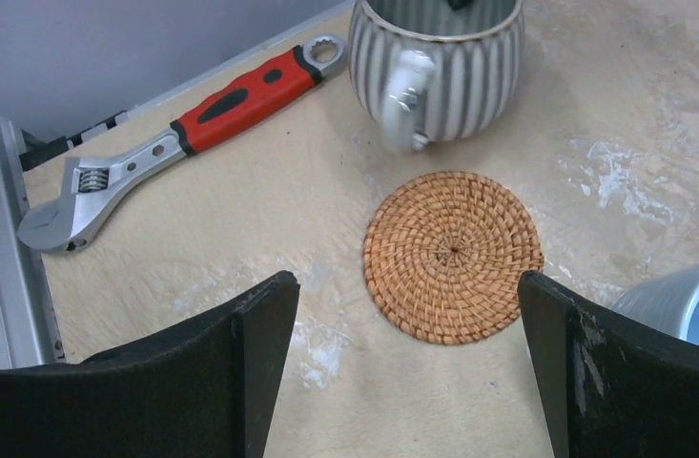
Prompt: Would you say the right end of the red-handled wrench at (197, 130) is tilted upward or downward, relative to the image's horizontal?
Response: Upward.

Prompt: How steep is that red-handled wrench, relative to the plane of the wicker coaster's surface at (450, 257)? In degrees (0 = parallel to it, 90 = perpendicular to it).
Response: 0°.

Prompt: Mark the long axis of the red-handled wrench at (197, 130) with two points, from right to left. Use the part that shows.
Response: (344, 45) and (15, 235)

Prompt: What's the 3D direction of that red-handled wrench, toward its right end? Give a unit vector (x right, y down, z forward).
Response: x=0.85, y=-0.53, z=-0.04

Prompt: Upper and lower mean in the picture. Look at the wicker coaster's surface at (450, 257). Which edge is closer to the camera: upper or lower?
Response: The lower edge.

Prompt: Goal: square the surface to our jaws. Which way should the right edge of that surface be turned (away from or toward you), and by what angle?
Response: Turn it 6° away from me.

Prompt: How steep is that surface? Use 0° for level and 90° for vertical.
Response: 1°.

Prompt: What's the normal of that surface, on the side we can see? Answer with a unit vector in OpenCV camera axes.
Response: x=-0.24, y=-0.33, z=-0.91

